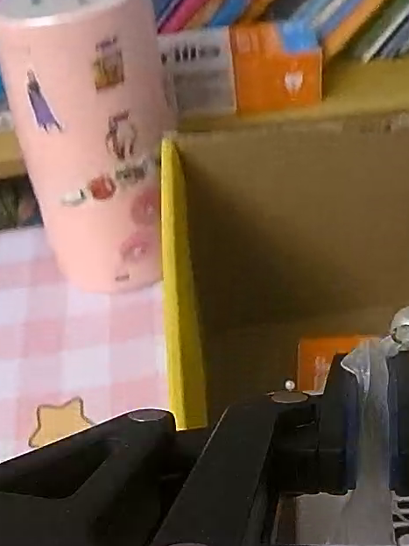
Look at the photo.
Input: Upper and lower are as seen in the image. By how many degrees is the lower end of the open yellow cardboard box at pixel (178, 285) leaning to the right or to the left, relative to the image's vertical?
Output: 3 degrees right
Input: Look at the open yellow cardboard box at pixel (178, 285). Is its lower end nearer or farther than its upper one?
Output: Nearer
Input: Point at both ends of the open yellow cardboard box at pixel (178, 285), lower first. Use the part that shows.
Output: (189, 428) and (174, 141)
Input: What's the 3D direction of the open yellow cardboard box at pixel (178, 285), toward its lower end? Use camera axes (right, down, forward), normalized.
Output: (0.06, 0.70, -0.71)
